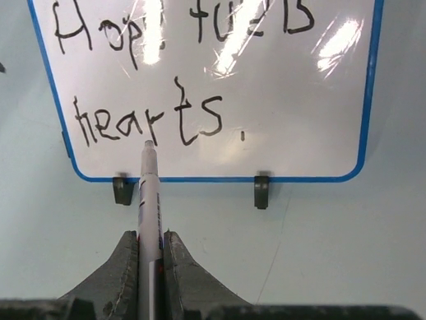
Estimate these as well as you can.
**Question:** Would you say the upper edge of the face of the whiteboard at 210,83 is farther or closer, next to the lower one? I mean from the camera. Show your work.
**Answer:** Normal (right, down, forward): [-0.18, 0.38, -0.91]
Result: closer

